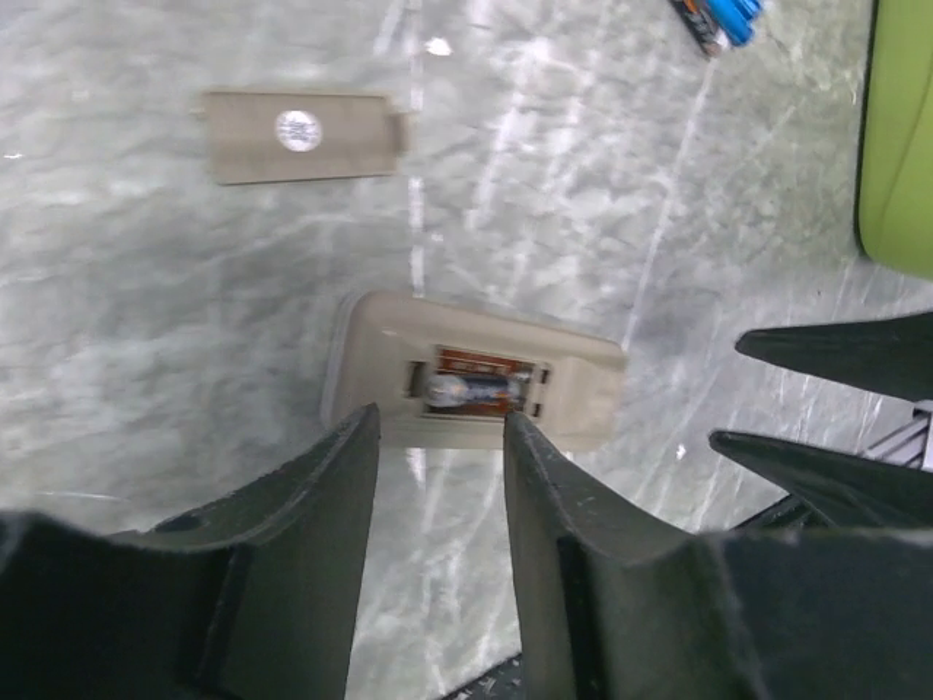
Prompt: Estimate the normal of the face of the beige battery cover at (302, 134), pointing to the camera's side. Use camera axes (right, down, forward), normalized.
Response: x=0.59, y=0.17, z=-0.79

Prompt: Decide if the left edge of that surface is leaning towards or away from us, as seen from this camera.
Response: towards us

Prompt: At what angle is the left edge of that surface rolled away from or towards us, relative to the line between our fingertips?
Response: towards us by 36°

